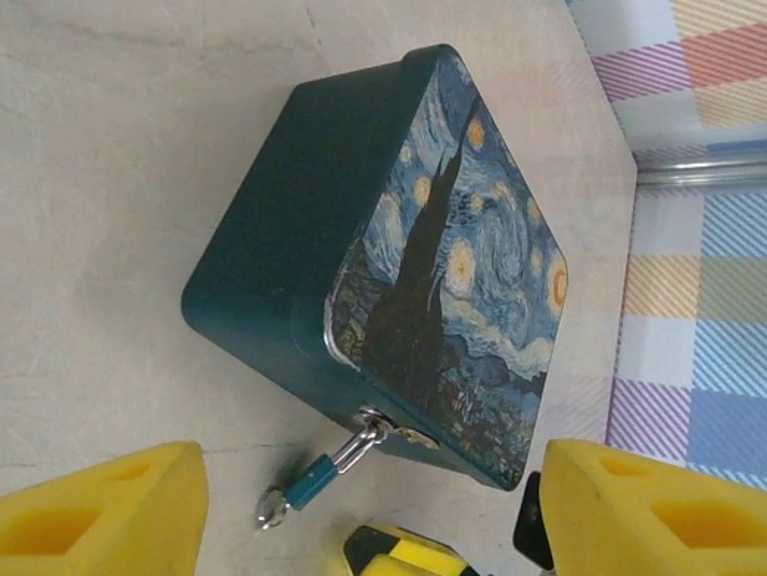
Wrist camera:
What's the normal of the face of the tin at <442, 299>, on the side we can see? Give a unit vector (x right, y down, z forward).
[0.81, 0.06, -0.59]

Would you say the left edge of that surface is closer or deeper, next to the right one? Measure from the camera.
Closer.

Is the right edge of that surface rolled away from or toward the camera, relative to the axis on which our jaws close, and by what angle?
52 deg away.

